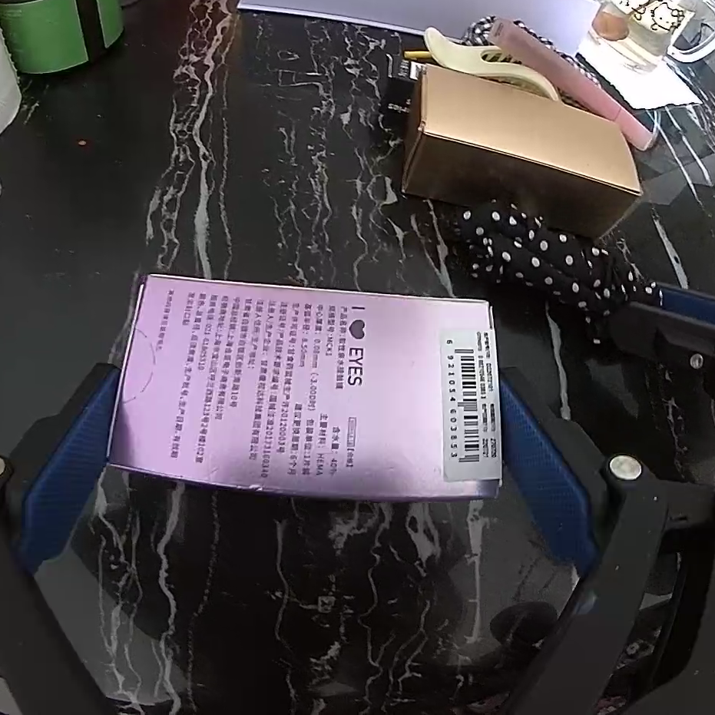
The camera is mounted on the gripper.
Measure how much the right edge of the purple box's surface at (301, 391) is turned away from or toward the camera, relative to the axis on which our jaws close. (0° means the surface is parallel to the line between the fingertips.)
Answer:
1 deg toward the camera
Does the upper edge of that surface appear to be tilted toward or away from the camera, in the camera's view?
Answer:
away from the camera
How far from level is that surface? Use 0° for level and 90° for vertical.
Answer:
6 deg
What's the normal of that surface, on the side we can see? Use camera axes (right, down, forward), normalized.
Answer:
[0.11, -0.28, -0.95]
